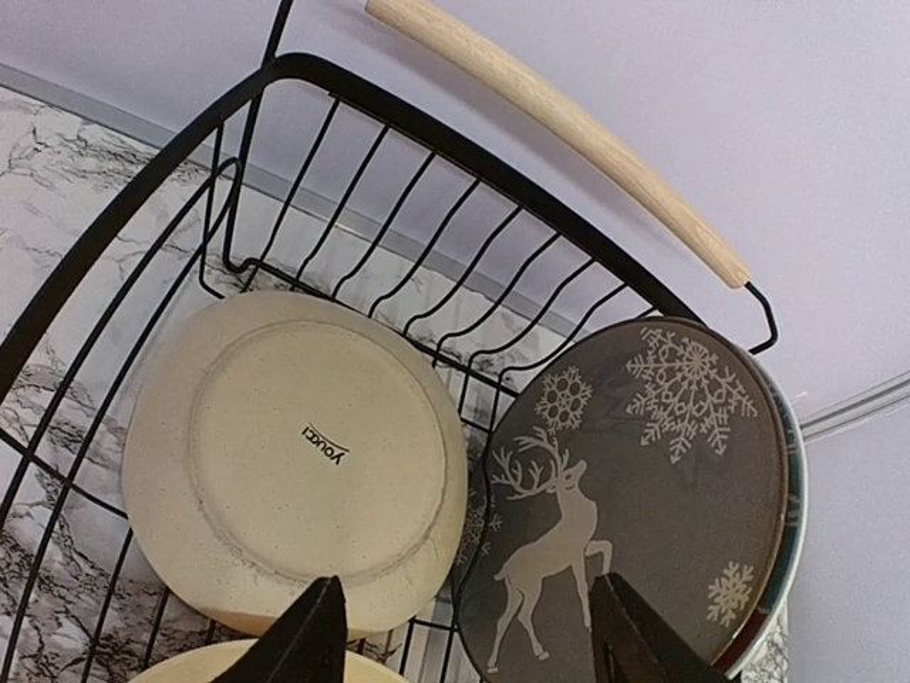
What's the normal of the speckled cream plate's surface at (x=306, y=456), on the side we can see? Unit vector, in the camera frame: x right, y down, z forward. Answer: (0.51, -0.41, -0.75)
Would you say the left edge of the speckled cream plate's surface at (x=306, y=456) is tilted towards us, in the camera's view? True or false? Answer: true
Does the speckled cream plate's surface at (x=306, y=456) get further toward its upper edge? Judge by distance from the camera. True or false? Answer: true
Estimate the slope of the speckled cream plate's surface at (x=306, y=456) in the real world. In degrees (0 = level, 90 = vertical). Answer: 1 deg
